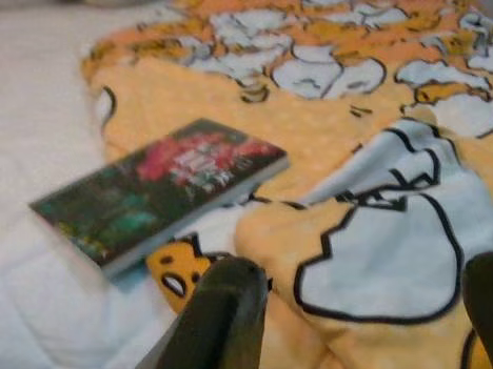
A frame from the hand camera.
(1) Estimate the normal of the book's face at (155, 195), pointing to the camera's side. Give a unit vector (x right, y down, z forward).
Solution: x=-0.20, y=-0.83, z=-0.53
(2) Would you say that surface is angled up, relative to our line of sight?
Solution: Yes
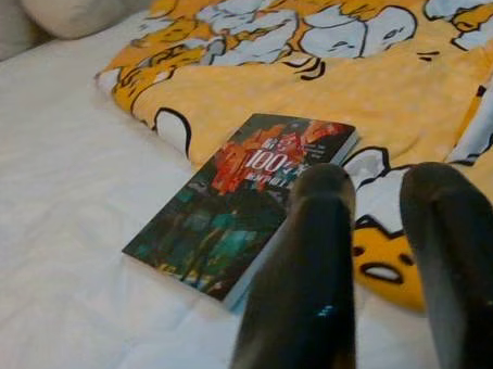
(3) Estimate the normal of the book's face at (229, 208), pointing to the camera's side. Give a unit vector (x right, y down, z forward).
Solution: x=-0.44, y=-0.69, z=-0.58
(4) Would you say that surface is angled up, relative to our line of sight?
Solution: Yes
